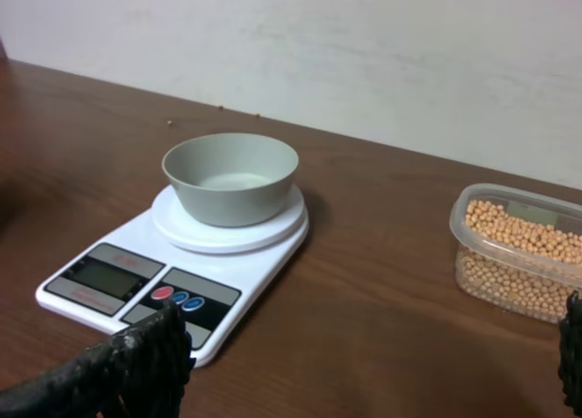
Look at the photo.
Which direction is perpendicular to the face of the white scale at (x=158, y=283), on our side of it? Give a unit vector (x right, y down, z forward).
(-0.06, -0.78, -0.62)

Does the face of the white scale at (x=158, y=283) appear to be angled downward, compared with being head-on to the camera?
No

